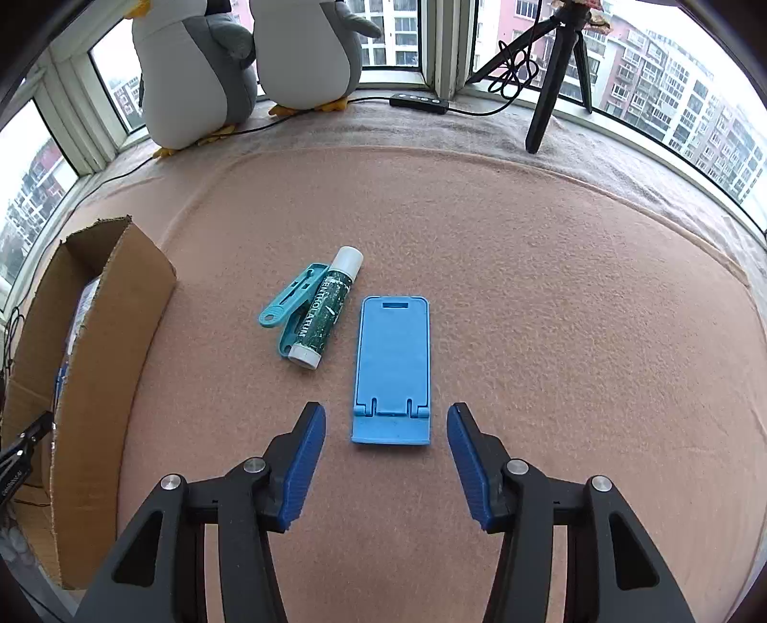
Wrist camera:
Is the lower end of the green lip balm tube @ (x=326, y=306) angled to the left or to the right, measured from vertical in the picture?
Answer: Left
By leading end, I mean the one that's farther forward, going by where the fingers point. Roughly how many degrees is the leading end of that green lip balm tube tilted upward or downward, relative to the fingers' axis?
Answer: Up by 52 deg
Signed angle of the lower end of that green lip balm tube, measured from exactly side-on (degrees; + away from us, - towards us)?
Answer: -24
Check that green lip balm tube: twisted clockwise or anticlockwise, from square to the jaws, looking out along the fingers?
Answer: Clockwise
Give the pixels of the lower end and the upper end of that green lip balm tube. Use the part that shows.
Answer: (x=301, y=365) and (x=353, y=247)
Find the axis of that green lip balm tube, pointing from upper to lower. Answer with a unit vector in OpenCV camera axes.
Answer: (-0.30, 0.85, -0.43)
